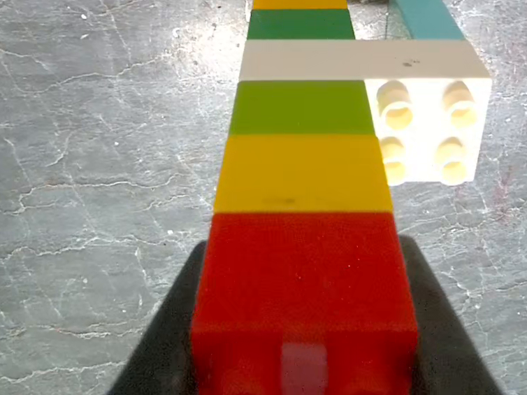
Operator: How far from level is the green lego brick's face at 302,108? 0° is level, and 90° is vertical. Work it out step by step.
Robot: Normal (right, down, forward): [-0.03, -0.70, -0.72]
Up: [-0.04, 0.71, -0.70]
Result: 89°
